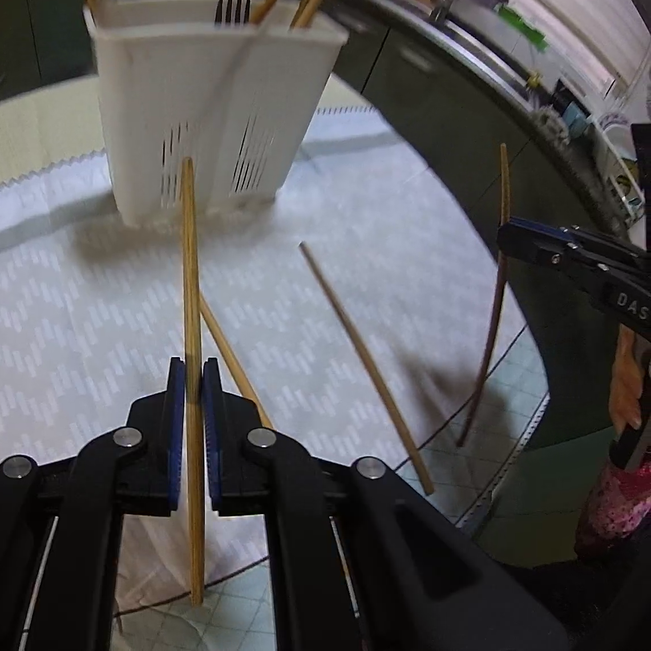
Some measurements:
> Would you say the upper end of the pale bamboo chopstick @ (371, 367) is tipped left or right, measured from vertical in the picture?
left
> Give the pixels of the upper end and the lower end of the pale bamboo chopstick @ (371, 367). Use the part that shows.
(298, 244) and (430, 494)
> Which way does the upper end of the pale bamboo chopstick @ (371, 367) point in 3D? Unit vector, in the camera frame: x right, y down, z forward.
x=-0.50, y=-0.86, z=0.11
